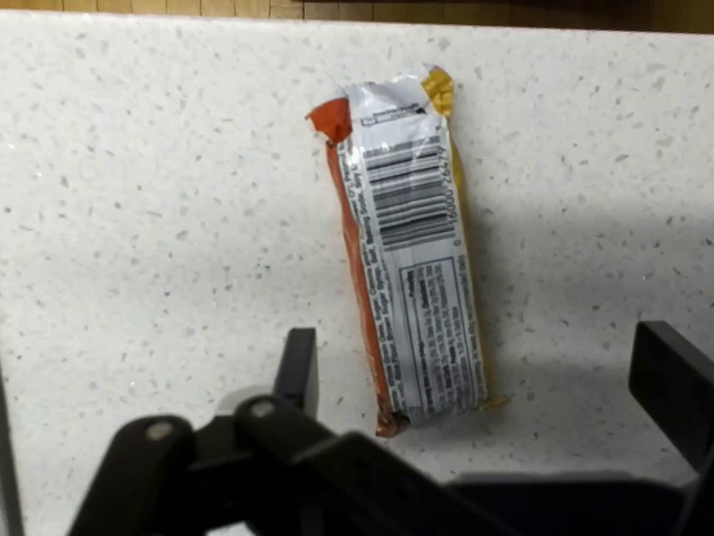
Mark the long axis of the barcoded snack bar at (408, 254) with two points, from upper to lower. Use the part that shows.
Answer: (380, 74) and (435, 430)
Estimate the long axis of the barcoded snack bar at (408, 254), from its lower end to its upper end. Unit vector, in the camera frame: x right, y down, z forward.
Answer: [-0.17, -0.97, -0.18]
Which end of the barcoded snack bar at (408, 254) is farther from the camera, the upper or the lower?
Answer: lower
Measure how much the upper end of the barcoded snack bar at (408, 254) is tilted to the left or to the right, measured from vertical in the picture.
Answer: left by 9°
